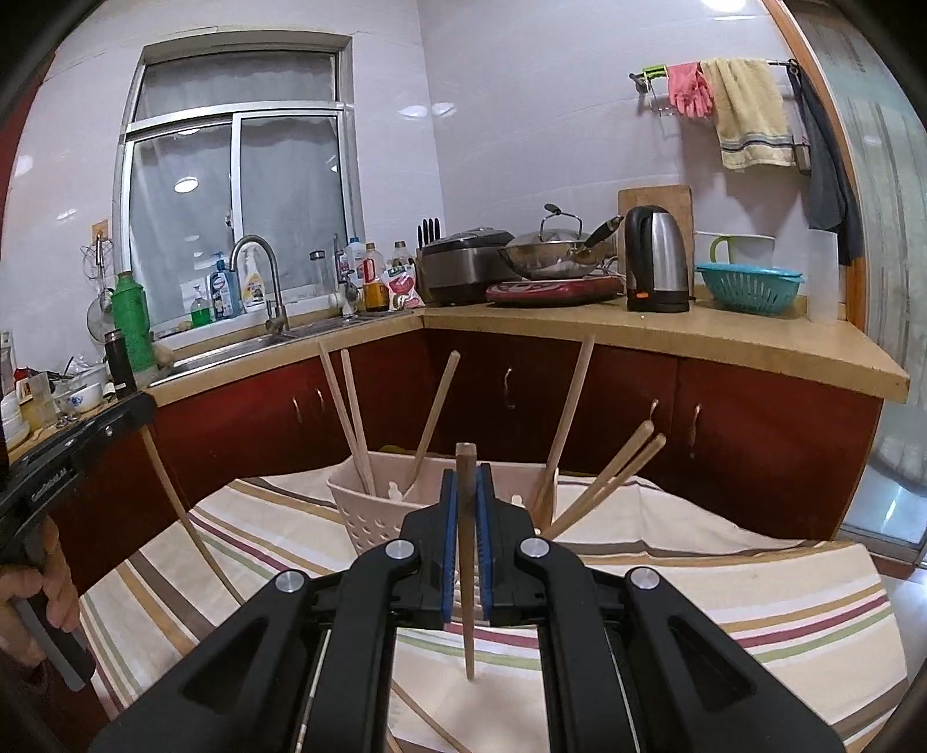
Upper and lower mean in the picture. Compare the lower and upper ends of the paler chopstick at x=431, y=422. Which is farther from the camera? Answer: The lower end
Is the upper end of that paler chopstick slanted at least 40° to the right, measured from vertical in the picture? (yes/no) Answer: No
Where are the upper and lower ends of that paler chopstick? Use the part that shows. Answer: x=456, y=351 and x=407, y=494
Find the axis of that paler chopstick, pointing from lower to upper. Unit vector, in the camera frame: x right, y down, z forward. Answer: x=0.33, y=-0.89, z=-0.31
